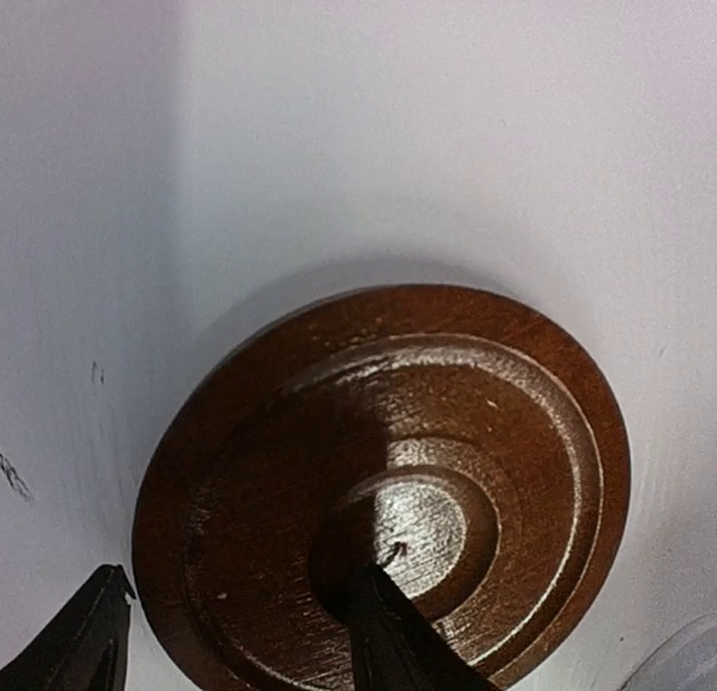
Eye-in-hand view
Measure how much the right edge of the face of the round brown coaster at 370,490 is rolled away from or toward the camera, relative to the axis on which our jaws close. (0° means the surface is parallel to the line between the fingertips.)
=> 1 degree toward
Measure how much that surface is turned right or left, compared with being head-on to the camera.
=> 14 degrees right
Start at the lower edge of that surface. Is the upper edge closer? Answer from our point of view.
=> yep
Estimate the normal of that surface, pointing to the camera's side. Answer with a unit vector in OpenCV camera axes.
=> (0.21, 0.14, -0.97)
